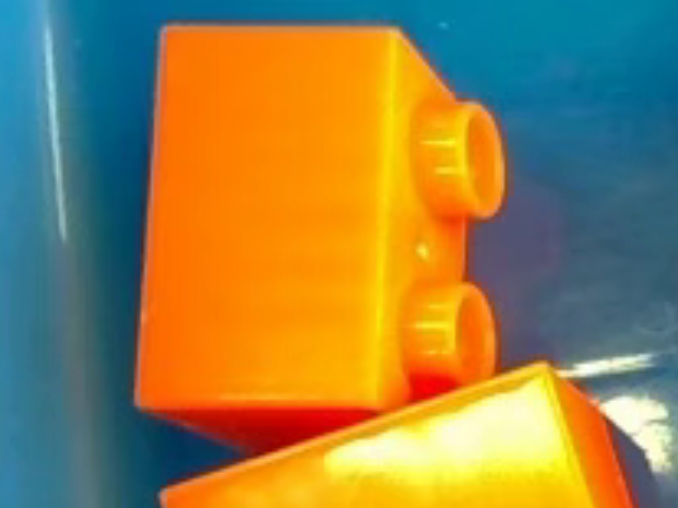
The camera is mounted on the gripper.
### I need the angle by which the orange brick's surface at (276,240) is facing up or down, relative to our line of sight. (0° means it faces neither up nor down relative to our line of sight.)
24° up

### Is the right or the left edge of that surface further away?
left

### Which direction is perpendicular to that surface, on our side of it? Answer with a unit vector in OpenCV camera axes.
[-0.39, -0.36, -0.85]

